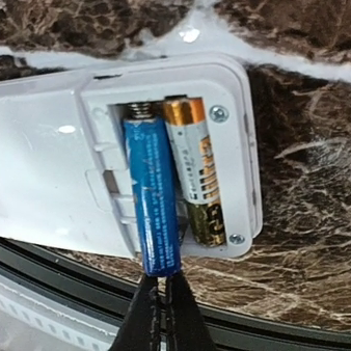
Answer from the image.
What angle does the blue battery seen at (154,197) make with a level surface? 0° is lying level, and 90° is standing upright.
15 degrees
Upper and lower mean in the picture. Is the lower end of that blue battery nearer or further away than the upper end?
further away
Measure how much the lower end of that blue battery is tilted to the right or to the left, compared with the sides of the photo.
7 degrees right
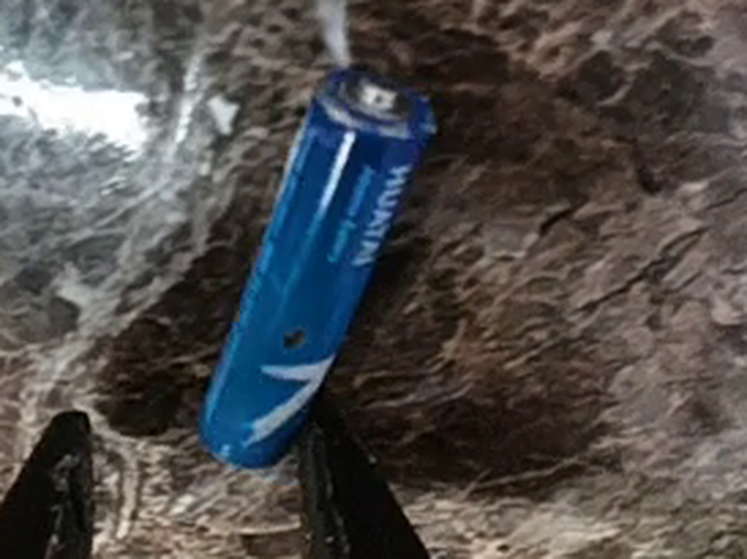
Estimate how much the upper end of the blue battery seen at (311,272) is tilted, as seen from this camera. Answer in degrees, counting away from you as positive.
-39
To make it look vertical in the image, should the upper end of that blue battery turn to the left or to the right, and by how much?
turn it 21 degrees left
